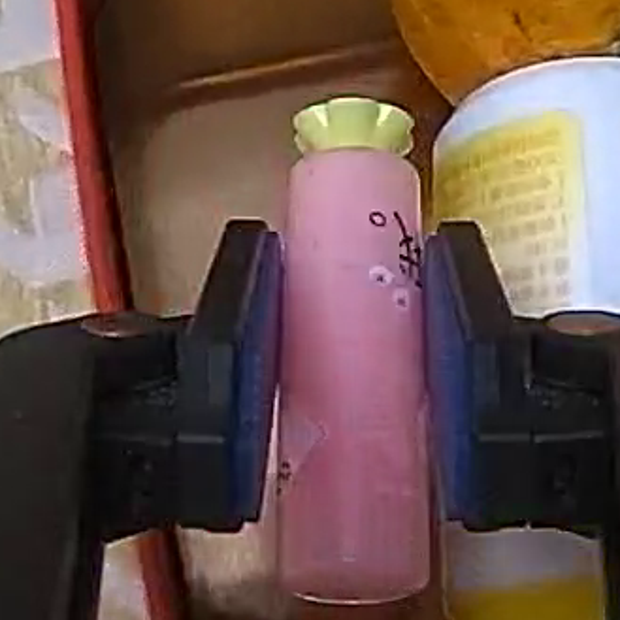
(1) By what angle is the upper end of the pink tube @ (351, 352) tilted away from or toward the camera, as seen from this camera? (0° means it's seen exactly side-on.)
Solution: 24° away from the camera
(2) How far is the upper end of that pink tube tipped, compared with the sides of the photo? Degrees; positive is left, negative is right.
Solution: 3
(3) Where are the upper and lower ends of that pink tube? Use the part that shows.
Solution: (340, 100) and (362, 602)
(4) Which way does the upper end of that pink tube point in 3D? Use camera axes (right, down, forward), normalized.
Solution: [-0.02, -0.91, 0.42]
